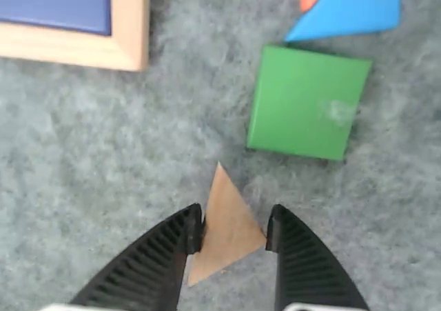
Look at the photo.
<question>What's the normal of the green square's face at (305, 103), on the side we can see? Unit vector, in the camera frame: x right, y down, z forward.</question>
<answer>x=0.00, y=0.36, z=-0.93</answer>
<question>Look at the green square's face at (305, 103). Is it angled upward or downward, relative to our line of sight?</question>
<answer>Down.</answer>
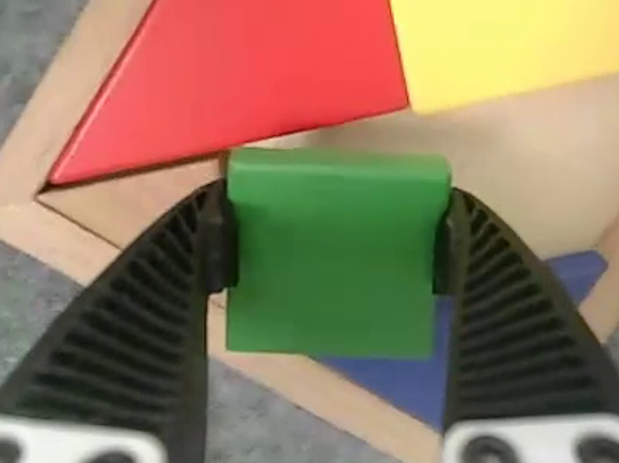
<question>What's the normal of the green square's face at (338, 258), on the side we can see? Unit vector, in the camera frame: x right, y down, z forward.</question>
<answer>x=-0.08, y=0.41, z=-0.91</answer>
